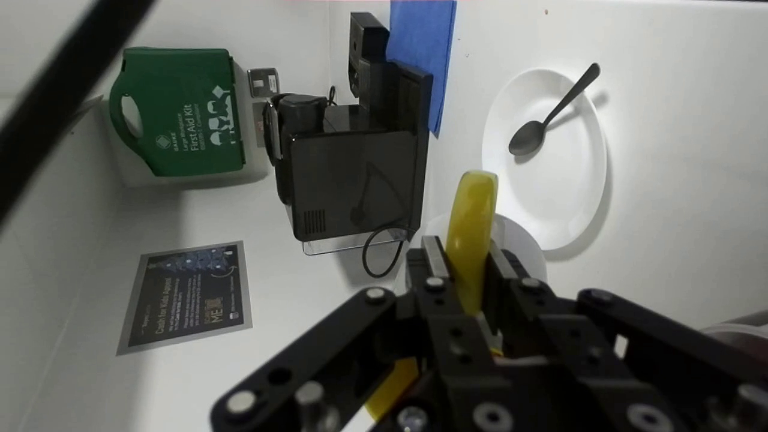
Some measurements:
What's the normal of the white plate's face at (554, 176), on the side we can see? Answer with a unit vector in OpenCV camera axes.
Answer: [-0.94, 0.13, -0.33]
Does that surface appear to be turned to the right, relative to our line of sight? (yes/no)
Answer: no
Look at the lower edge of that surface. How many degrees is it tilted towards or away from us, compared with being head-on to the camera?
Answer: away by 7°
